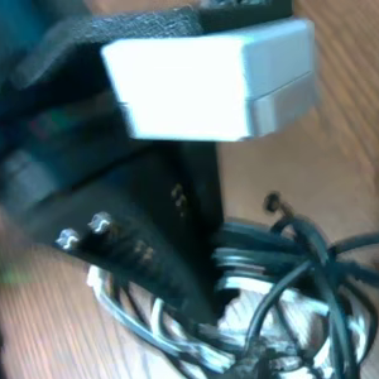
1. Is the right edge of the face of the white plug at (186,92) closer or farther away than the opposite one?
closer
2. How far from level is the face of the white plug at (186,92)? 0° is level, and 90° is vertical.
43 deg
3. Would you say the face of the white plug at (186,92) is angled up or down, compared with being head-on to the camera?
down
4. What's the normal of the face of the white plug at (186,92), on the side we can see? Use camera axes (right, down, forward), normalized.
(-0.56, 0.41, -0.72)
